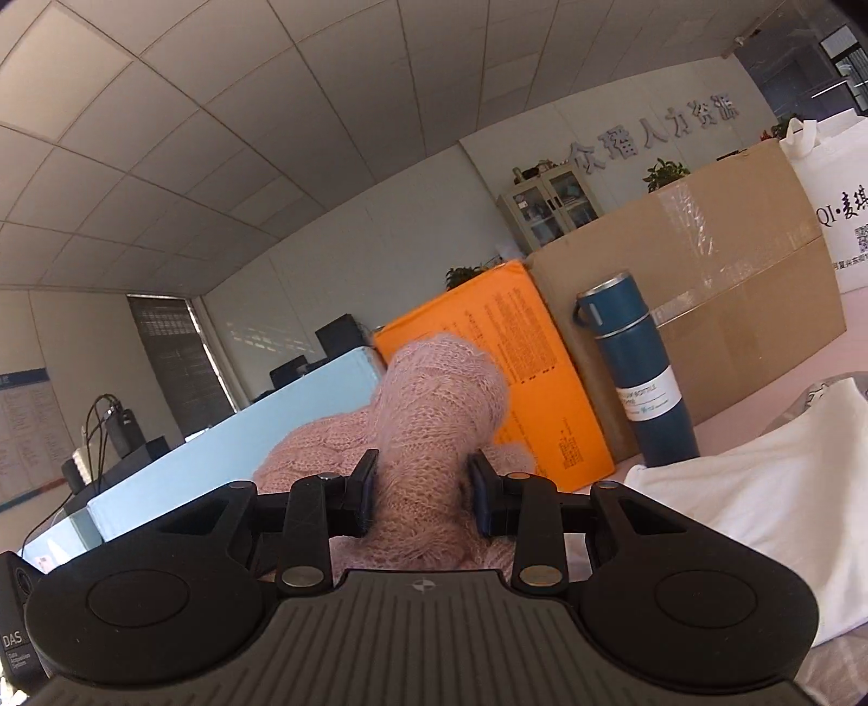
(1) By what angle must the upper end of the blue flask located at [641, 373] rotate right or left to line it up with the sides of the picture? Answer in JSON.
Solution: {"turn": "right", "degrees": 22}
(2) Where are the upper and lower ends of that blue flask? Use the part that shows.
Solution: [599, 282] and [675, 466]
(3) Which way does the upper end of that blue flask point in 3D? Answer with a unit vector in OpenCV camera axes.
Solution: [-0.48, -0.88, -0.03]
